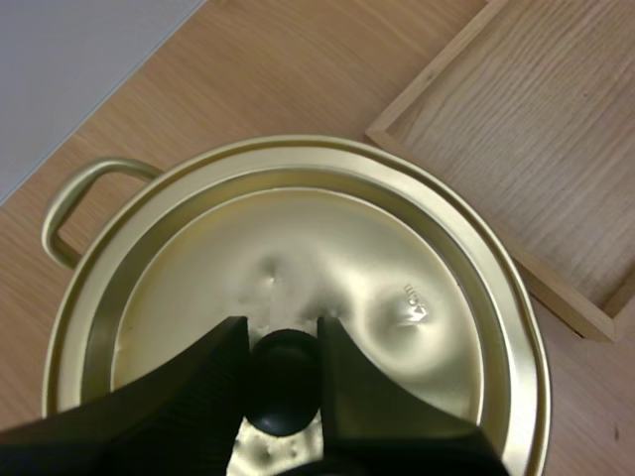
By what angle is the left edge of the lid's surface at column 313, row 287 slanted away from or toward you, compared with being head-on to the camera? Away from me by 4 degrees
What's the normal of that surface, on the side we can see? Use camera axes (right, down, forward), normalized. [-0.06, -0.08, -0.99]
